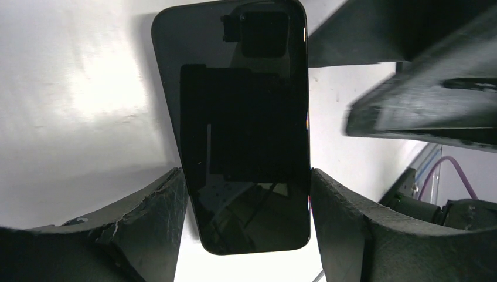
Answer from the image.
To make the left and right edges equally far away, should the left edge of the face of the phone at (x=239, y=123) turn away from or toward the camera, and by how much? turn it 2° toward the camera
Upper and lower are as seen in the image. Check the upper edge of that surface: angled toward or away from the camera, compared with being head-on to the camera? toward
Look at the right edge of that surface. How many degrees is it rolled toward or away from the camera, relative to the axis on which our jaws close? 1° away
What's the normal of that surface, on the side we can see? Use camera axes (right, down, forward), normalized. (0.00, 0.27, -0.96)
